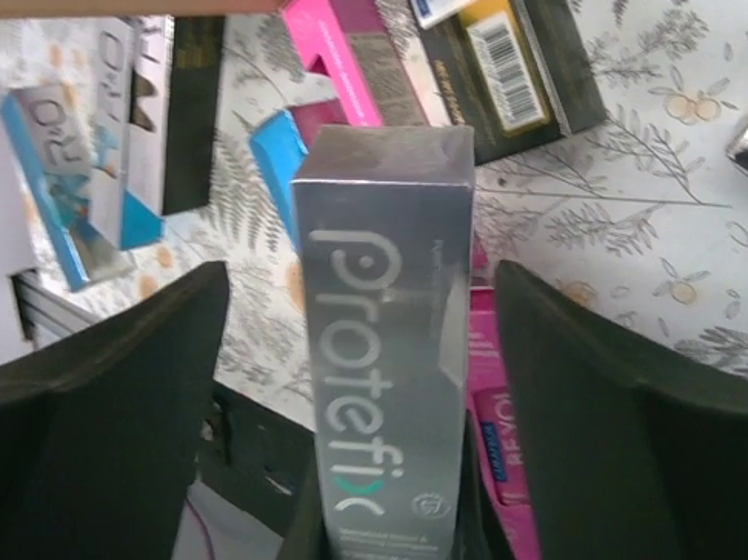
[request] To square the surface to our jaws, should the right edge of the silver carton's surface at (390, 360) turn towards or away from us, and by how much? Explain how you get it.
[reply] Normal (right, down, forward): (-0.16, 0.58, -0.80)
Line between the fingertips: (1.00, 0.00, 0.01)
Result: turn it 9 degrees away from us
